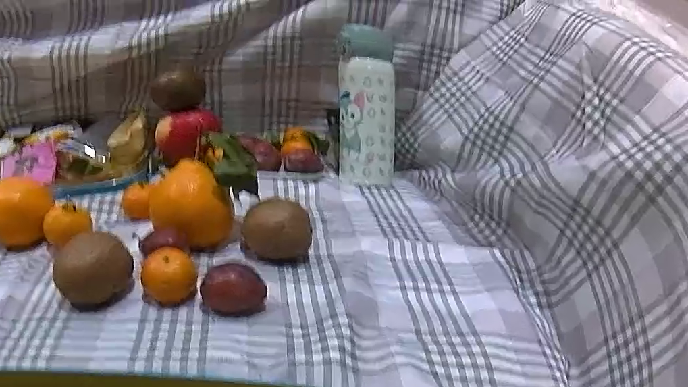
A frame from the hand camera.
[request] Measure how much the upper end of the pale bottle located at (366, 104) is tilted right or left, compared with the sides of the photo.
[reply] 1 degree left
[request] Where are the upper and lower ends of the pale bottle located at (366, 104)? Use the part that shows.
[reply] (363, 25) and (365, 185)
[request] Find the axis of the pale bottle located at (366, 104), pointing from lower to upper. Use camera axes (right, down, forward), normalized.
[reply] [0.06, -0.99, -0.15]
